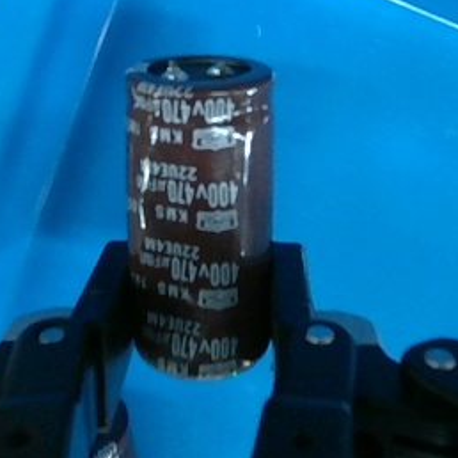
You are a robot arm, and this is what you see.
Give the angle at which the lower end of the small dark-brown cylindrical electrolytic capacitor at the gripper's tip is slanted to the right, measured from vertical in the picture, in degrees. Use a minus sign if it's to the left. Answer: 1
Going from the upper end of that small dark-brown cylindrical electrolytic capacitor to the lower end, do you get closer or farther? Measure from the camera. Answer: Farther.
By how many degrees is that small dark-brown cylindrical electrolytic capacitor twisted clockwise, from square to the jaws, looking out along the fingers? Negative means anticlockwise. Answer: 0
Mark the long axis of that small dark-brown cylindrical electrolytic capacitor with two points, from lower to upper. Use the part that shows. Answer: (203,377) and (195,57)
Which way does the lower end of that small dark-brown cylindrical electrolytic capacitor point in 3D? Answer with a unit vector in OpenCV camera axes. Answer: x=0.02, y=0.92, z=0.40
